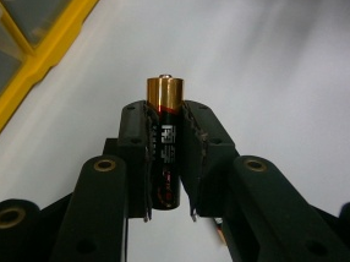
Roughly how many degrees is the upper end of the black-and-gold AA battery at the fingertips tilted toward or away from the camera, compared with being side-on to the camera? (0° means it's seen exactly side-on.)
6 deg toward the camera
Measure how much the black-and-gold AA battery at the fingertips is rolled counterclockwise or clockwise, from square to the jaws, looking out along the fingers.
1 deg clockwise
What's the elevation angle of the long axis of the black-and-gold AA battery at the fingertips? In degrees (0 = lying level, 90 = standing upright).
21 deg
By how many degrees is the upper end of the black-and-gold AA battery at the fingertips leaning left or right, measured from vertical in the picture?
1 deg right
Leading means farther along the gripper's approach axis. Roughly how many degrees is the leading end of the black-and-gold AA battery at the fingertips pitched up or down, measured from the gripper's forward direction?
73 deg up
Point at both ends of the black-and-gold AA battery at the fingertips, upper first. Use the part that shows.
x=166, y=75 and x=164, y=209
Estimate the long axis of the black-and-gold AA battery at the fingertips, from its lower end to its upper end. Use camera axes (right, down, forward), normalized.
x=0.02, y=-1.00, z=-0.06
